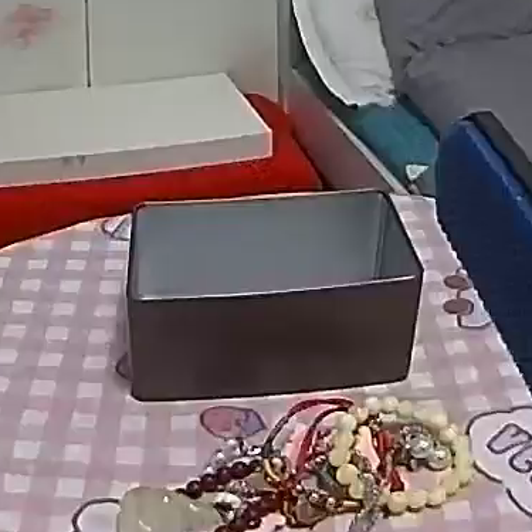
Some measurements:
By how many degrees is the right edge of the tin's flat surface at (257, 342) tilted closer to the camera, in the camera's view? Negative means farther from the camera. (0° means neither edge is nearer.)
-7
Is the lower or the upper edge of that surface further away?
lower
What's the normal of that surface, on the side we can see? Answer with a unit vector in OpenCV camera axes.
[0.11, 0.55, -0.83]
